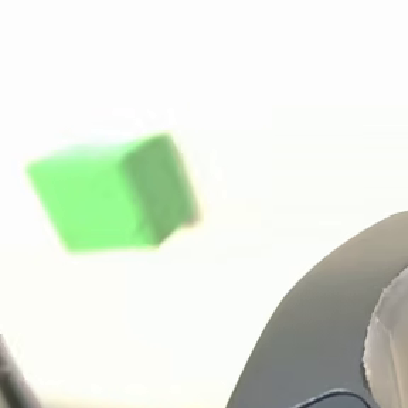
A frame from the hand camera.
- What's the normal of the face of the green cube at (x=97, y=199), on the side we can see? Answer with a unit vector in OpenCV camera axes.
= (-0.34, 0.35, -0.87)
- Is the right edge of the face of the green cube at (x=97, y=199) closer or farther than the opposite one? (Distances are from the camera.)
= closer
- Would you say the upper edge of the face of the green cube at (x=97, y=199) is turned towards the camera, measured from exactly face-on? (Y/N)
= Y
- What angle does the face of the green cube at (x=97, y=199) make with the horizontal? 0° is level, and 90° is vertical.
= 9°
